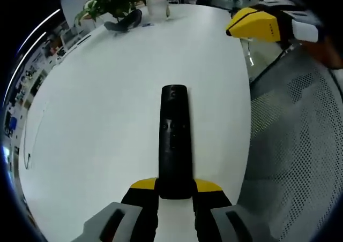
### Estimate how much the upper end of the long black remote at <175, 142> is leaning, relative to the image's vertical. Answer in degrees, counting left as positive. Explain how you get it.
Ends: upper <174, 84>; lower <177, 199>
Result: 2

